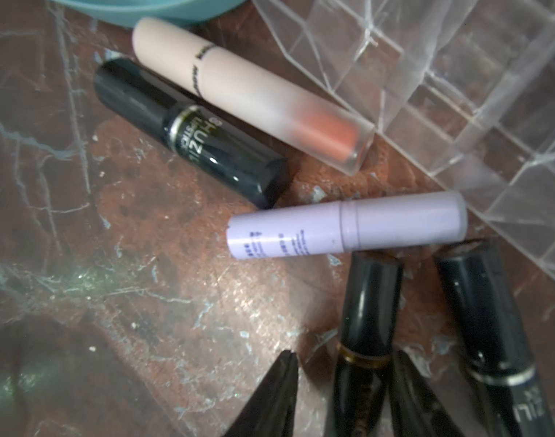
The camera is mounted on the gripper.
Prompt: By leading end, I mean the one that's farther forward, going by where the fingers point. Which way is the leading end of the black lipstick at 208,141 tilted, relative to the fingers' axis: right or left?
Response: Left.

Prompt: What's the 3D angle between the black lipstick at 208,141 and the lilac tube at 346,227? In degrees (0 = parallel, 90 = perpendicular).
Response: 37°.

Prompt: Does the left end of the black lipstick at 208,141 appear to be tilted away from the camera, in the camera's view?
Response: Yes.

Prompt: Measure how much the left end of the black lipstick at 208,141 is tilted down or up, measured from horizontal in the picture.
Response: Up by 34°.

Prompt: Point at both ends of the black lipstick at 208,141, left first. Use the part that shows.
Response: 98,68 and 284,191

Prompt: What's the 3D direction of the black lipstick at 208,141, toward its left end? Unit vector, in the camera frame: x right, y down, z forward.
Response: (-0.80, -0.52, 0.29)

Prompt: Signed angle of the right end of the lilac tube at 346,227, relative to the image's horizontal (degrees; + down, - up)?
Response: -6

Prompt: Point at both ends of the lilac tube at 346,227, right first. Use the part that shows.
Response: 467,215 and 227,239

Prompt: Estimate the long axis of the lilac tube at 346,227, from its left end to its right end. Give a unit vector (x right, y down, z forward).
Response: (0.94, -0.10, -0.33)

